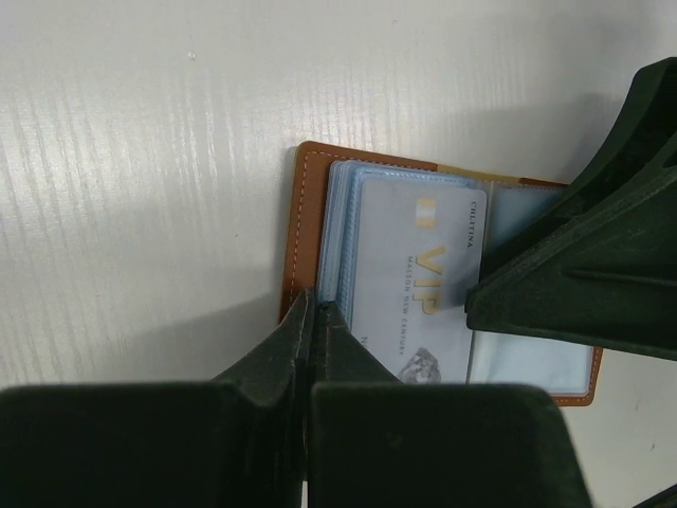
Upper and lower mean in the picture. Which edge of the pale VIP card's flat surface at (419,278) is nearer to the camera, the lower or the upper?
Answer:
the upper edge
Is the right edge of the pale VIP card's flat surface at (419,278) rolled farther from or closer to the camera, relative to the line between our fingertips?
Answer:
farther from the camera
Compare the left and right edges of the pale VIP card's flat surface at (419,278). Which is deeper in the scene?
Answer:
the right edge
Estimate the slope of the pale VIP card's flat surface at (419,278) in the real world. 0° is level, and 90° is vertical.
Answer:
7 degrees
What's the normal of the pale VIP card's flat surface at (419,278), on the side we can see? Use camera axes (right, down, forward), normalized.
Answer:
[0.26, 0.17, -0.95]
